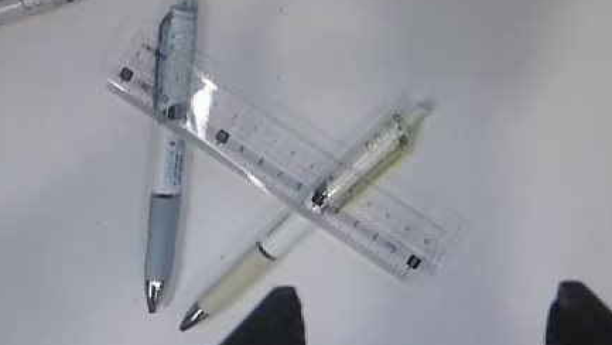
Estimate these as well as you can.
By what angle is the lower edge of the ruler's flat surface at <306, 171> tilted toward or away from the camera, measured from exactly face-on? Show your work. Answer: Normal (right, down, forward): x=-0.25, y=0.11, z=-0.96
Result: 6° away from the camera.
